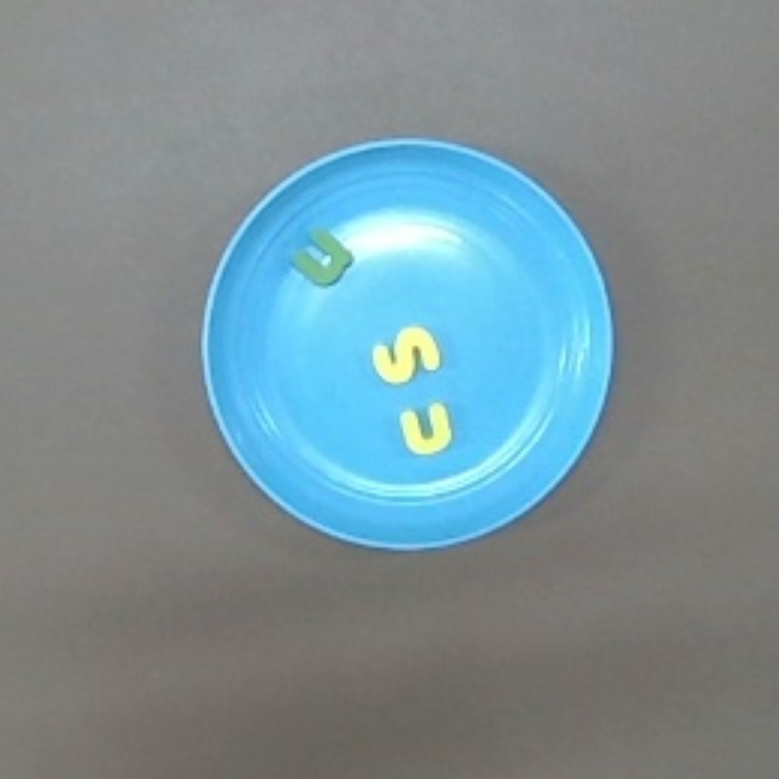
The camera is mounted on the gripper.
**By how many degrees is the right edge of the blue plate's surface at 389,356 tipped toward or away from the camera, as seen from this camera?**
2° away.

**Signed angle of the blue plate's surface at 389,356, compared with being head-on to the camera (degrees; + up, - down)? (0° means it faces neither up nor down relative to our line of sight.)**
-3

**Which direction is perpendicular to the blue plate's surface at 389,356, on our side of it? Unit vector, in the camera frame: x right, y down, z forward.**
(0.03, 0.08, -1.00)

